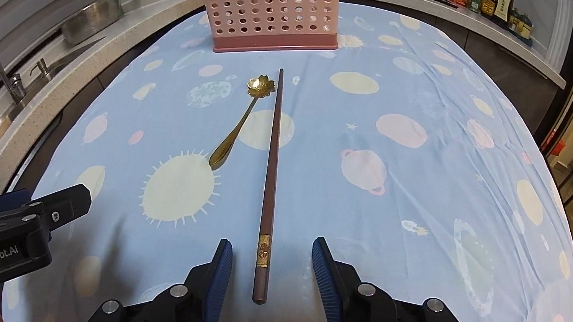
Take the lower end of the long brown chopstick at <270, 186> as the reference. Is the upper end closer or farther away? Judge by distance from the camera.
farther away

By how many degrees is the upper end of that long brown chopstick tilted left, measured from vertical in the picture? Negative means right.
-5

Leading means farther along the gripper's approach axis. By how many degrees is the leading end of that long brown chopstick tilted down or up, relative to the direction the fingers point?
up by 40°

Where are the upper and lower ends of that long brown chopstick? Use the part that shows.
<281, 68> and <259, 304>

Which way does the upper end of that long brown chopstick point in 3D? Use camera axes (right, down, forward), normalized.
x=0.04, y=-0.75, z=0.66

